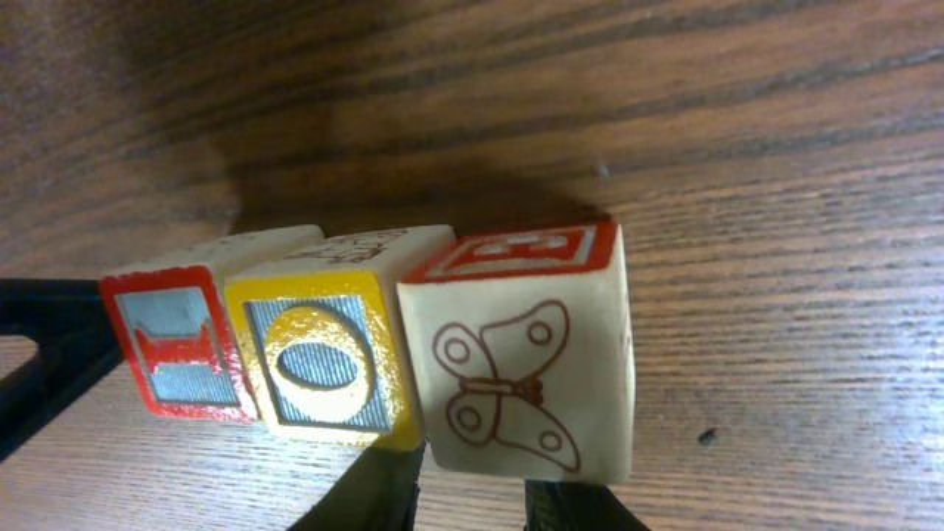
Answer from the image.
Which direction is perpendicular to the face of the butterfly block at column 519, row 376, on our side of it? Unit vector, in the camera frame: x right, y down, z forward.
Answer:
x=-0.30, y=0.28, z=-0.91
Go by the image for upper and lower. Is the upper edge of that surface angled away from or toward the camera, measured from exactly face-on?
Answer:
toward the camera
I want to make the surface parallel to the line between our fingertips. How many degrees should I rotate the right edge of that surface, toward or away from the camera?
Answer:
turn it 18° away from the camera
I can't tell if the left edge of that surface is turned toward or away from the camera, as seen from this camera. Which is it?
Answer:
away from the camera
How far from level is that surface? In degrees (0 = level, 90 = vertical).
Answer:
2°
